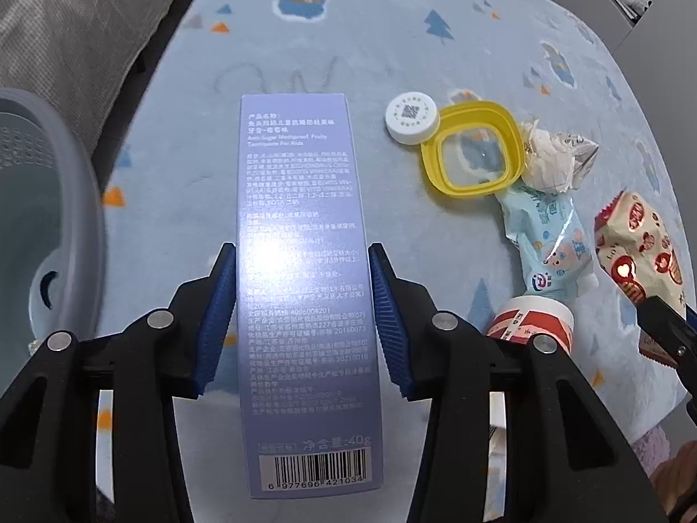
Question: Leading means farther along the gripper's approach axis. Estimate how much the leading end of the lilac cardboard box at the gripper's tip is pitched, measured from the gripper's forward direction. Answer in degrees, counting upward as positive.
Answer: 47

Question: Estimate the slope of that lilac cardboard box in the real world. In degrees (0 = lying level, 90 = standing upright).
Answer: 1 deg.

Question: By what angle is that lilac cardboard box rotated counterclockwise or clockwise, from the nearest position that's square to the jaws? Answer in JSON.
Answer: {"direction": "CCW", "degrees": 4}

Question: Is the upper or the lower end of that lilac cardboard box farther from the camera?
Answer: The upper end.

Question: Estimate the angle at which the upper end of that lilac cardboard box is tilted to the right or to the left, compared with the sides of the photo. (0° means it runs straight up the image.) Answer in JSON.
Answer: {"direction": "left", "degrees": 3}

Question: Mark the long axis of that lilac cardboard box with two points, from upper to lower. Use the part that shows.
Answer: (295,92) and (317,497)

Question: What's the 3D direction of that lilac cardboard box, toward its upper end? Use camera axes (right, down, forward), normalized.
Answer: x=-0.09, y=-0.97, z=0.22

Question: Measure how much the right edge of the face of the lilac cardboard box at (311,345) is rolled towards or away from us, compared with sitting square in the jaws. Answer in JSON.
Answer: {"direction": "away", "degrees": 3}

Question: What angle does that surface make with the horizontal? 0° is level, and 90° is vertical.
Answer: 3 deg.

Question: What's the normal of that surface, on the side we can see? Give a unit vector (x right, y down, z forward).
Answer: x=0.20, y=-0.24, z=-0.95

